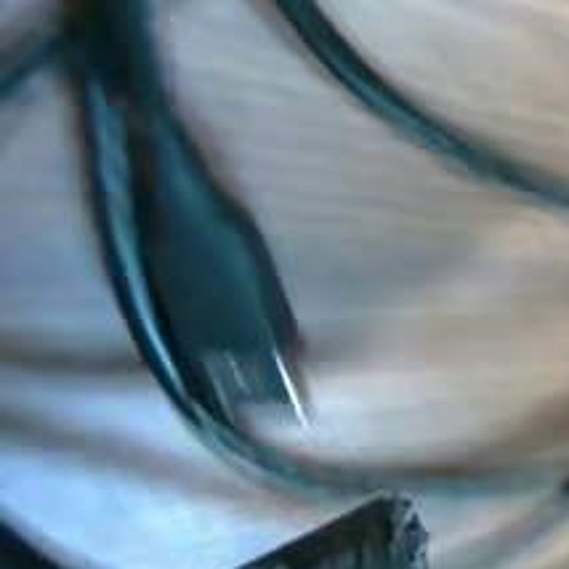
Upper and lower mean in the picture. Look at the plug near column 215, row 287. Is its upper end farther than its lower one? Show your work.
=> Ends: upper column 156, row 130; lower column 270, row 436
Axis, lower to upper (right, down, forward): [-0.24, -0.84, -0.49]
Result: No.
